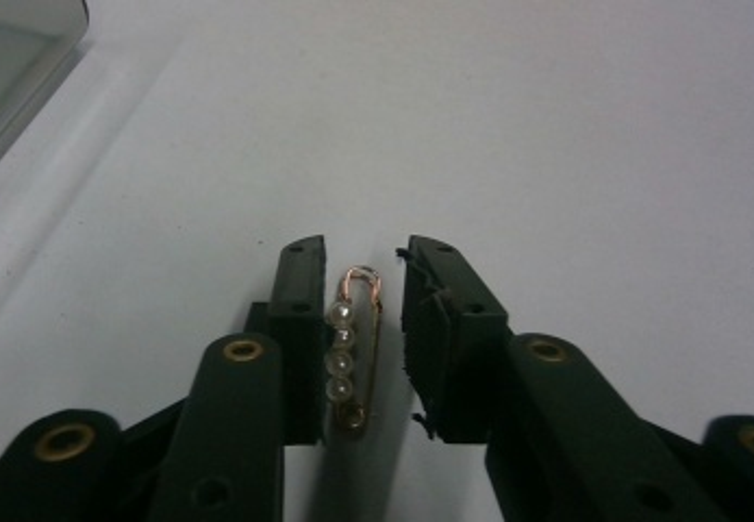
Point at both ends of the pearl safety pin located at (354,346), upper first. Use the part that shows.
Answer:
(361,266) and (345,430)
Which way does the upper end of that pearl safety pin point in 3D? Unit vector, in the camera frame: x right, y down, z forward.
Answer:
x=0.07, y=-0.87, z=0.50
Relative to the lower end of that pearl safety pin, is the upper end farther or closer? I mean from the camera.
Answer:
Farther
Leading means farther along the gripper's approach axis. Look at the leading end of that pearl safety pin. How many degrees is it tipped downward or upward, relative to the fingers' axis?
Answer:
Up by 43°
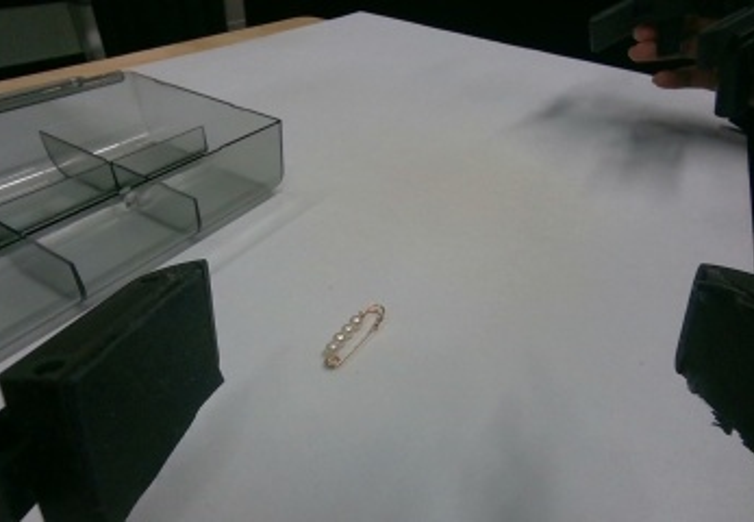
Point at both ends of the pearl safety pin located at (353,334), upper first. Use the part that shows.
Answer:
(382,306) and (324,364)
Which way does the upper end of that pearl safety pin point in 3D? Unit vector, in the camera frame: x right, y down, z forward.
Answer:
x=0.55, y=-0.48, z=0.68
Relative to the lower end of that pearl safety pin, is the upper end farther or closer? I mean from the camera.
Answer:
Farther
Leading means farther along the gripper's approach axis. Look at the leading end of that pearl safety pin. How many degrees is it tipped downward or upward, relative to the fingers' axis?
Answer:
Up by 17°
